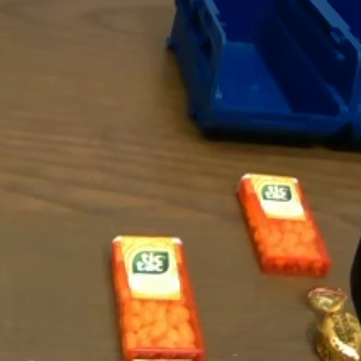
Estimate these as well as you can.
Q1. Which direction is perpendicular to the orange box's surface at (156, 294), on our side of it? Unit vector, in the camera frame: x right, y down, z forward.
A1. x=0.21, y=-0.66, z=-0.72

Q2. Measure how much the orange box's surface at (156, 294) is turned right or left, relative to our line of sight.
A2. 12° right

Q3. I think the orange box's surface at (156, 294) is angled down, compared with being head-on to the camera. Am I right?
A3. no

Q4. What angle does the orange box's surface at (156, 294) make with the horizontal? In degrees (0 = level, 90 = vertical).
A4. 5°

